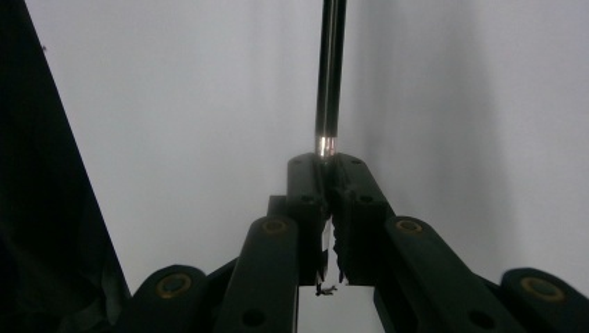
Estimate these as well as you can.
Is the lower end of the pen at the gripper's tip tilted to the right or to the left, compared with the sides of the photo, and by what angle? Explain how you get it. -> Ends: lower (325, 156); upper (334, 0)
Result: 3° to the left
